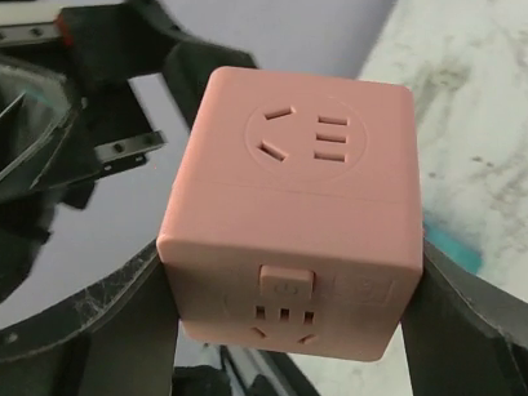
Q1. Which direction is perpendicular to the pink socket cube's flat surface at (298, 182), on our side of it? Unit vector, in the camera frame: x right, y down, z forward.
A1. x=-0.01, y=-0.57, z=-0.82

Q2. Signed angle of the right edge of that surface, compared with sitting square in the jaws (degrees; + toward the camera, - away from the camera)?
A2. -2

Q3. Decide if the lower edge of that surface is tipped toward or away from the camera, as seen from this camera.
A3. Toward.

